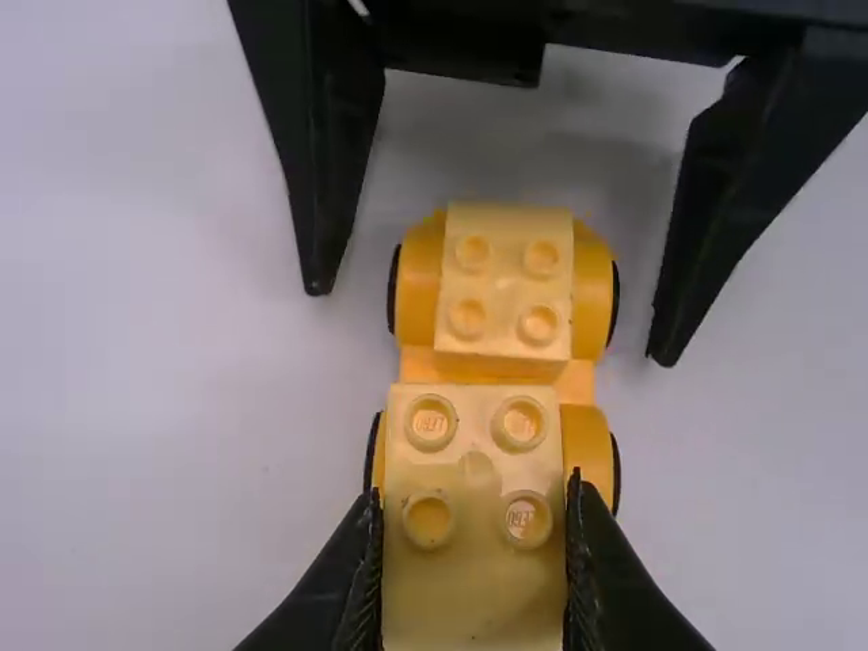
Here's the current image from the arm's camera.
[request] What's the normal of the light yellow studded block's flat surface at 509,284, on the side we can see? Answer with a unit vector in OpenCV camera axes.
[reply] [-0.08, -0.28, -0.96]
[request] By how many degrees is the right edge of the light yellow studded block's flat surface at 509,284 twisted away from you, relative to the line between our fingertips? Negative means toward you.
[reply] -3
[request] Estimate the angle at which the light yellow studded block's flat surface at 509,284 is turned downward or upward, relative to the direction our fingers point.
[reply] up by 42 degrees
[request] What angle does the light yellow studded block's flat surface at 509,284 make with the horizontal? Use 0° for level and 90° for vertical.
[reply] 2 degrees
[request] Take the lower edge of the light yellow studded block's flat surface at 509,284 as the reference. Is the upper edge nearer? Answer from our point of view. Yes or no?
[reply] no
